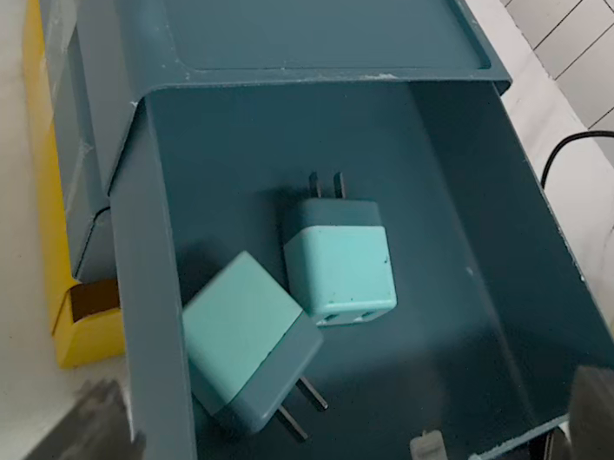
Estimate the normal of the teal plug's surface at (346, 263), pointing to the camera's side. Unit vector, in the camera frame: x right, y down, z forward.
[0.44, -0.31, -0.84]
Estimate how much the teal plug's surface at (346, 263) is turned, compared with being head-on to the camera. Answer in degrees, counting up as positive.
18
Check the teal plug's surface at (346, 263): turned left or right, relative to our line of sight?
Right.
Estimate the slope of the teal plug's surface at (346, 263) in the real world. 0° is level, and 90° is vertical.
8 deg.
